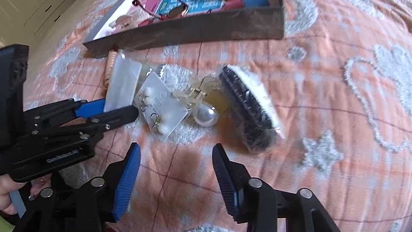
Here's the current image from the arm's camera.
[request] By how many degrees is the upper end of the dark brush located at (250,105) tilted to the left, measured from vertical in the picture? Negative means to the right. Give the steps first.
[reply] Ends: upper (229,63); lower (267,149)
Result: 24
